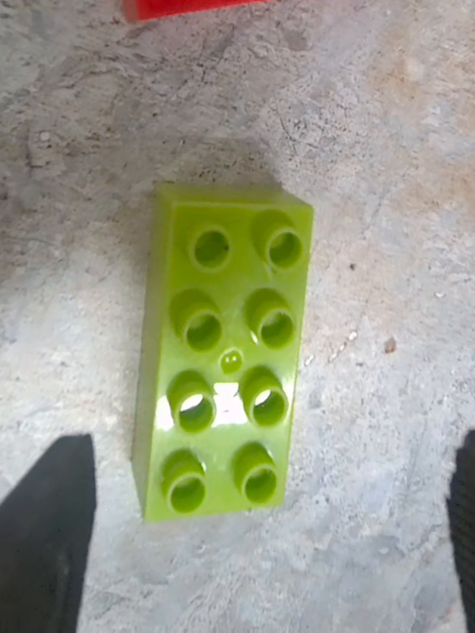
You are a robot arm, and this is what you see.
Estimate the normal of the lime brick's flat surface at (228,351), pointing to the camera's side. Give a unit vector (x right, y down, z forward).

(0.29, 0.37, -0.88)

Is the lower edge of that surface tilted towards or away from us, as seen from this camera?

Away from us

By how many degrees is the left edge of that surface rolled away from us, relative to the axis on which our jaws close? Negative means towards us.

-20

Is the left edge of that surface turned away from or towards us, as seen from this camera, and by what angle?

18 degrees towards us

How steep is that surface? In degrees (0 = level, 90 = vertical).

1 degree

